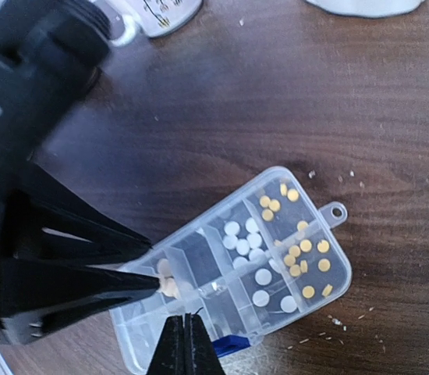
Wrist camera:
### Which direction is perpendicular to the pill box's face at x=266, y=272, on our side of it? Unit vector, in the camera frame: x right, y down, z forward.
(-0.38, -0.36, -0.85)

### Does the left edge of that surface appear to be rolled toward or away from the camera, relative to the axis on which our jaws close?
away

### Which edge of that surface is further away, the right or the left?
left

